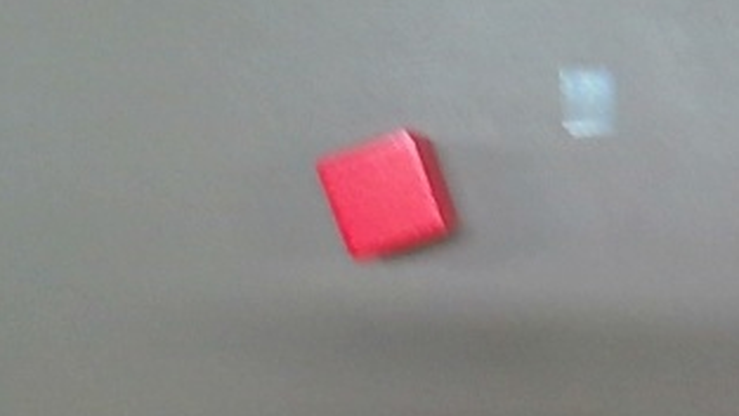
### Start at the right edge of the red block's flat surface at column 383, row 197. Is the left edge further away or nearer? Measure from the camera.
further away

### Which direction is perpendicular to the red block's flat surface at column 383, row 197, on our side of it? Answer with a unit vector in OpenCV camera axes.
[-0.24, 0.04, -0.97]

